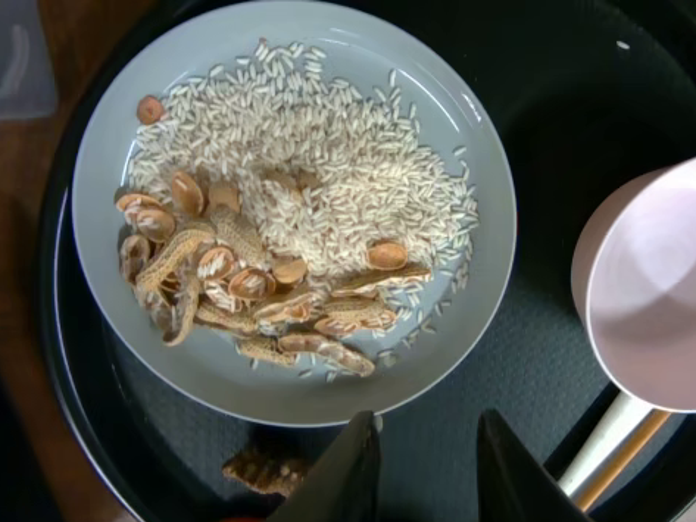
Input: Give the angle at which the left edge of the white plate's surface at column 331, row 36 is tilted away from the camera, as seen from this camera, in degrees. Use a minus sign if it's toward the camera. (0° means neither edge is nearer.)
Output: 3
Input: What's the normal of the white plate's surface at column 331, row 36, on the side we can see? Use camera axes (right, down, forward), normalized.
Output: x=-0.03, y=0.26, z=-0.97
